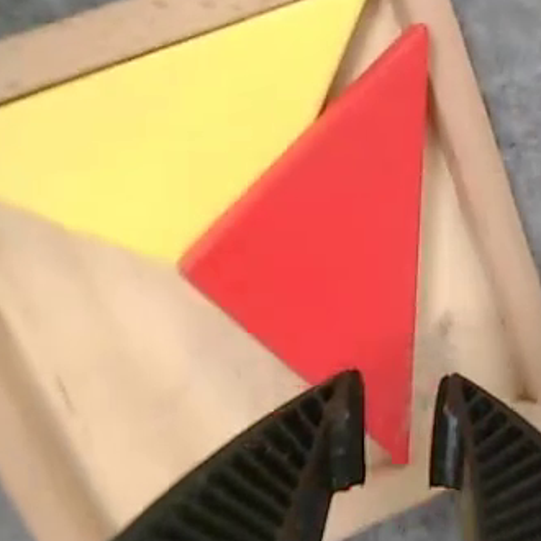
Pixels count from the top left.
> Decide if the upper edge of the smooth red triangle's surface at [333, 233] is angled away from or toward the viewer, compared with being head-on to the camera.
toward the viewer
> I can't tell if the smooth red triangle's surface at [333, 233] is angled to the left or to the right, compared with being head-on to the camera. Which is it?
to the right
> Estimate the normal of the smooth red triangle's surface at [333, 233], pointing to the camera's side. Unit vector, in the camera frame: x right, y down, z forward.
[0.19, 0.23, -0.96]
